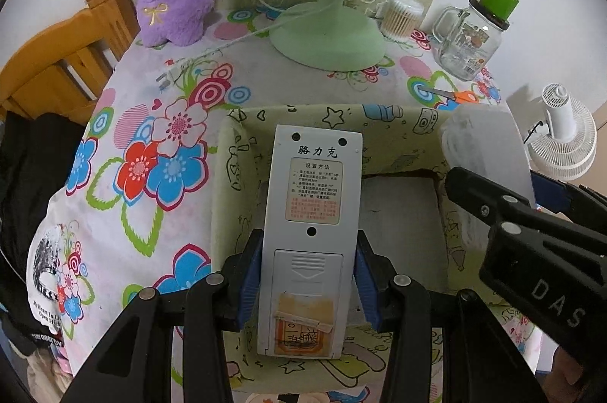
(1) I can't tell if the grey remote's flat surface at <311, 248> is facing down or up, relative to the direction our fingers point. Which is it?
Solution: up
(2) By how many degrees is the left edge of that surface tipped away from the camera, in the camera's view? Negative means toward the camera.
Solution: -4
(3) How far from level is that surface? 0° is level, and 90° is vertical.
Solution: 12°
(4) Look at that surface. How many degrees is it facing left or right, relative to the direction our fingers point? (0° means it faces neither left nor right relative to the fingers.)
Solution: 2° right
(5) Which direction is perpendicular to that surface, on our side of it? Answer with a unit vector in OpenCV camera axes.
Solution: (0.04, -0.06, -1.00)
